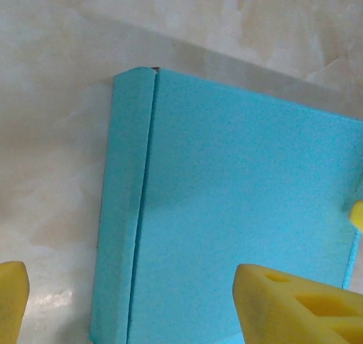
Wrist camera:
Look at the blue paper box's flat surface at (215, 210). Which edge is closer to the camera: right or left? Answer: left
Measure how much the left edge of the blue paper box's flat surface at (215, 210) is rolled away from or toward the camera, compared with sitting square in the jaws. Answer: 28 degrees toward
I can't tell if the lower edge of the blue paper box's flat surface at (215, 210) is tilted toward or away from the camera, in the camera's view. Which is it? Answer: away
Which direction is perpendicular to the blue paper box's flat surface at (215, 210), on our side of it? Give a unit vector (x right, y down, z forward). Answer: [0.62, 0.19, -0.76]
